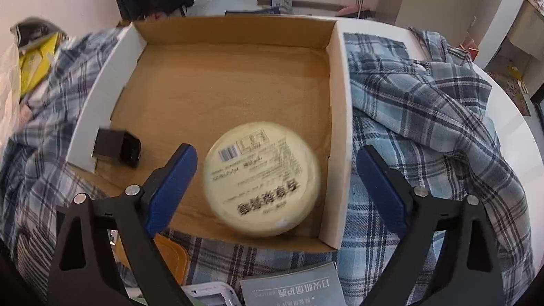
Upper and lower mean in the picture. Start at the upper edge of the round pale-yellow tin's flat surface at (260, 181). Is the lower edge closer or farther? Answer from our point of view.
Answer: Closer
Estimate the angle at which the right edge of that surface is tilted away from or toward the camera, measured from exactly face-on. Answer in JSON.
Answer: {"direction": "toward", "degrees": 6}
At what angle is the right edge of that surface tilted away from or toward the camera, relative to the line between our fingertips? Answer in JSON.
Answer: {"direction": "toward", "degrees": 3}
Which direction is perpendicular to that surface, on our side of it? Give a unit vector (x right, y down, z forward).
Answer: (-0.05, -0.29, -0.96)
